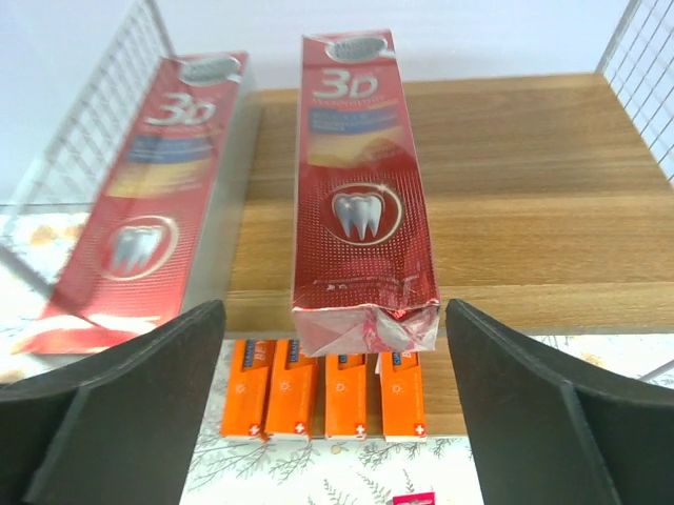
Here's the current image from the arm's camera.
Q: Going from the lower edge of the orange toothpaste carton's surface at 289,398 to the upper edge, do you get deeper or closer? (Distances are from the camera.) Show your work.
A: Normal (right, down, forward): [-0.10, -0.58, -0.81]
Result: deeper
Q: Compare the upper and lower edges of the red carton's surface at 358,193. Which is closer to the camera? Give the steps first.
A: Normal (right, down, forward): [-0.05, -0.59, -0.81]
Result: the lower edge
